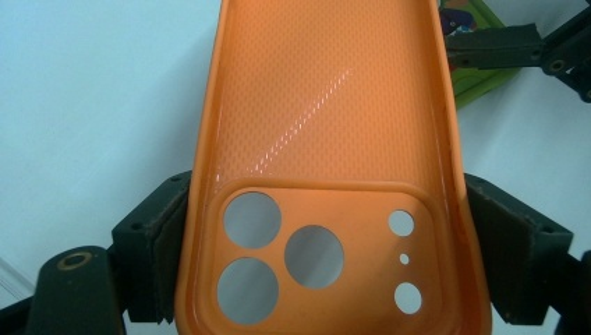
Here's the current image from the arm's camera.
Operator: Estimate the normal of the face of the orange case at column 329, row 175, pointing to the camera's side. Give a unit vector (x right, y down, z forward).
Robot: [0.01, -0.36, -0.93]
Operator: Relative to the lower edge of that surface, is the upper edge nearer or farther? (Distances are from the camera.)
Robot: farther
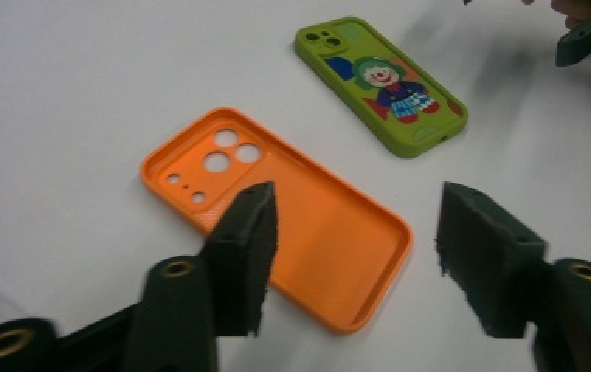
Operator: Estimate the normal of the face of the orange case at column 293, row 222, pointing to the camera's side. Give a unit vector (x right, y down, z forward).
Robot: [0.06, -0.54, -0.84]
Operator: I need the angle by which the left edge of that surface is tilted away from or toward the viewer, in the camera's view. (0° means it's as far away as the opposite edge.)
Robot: 3 degrees toward
